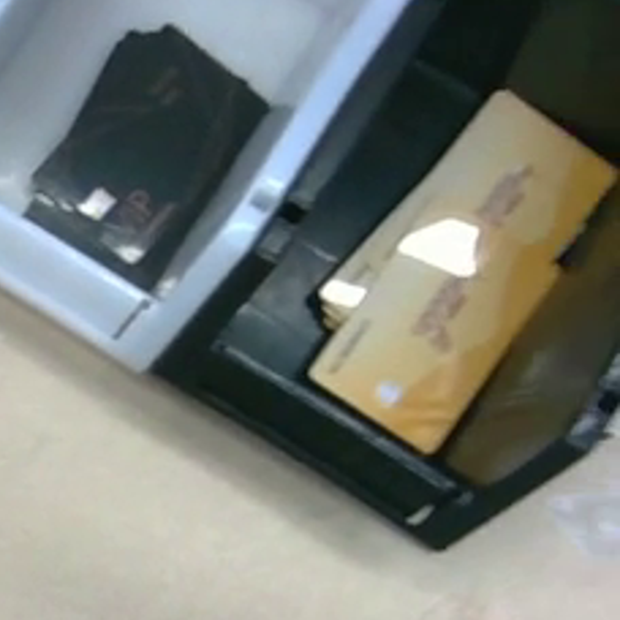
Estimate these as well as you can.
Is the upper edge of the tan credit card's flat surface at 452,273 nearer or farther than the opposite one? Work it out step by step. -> Normal (right, down, forward): (0.38, -0.18, -0.91)
Result: farther
